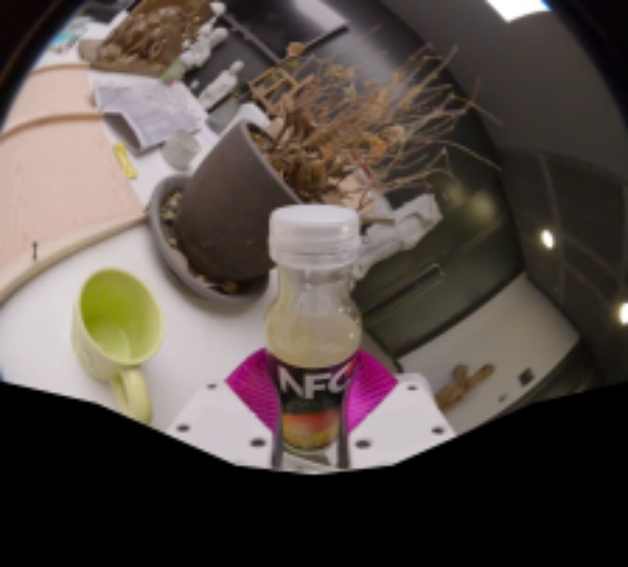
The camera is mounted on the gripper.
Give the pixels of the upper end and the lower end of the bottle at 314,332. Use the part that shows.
319,207 and 308,454
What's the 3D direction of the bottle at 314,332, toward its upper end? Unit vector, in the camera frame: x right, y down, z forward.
[0.04, -0.95, -0.32]
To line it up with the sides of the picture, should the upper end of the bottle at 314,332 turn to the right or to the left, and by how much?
Turn it 3° left
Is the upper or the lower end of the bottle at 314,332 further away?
Lower
